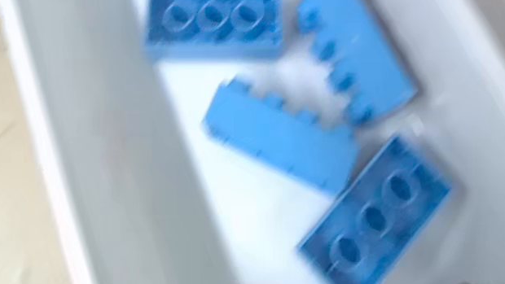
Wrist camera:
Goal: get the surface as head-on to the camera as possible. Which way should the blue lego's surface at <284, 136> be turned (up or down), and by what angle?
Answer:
turn it 10 deg down
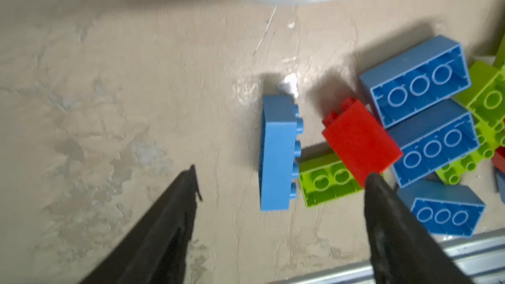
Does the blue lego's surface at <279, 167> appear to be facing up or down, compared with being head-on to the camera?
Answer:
down
